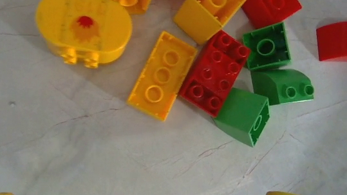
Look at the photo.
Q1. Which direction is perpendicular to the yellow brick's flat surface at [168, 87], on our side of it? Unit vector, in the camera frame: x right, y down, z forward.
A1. [0.22, -0.19, -0.96]

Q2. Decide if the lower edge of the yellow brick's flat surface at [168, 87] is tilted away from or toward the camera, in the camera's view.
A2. toward

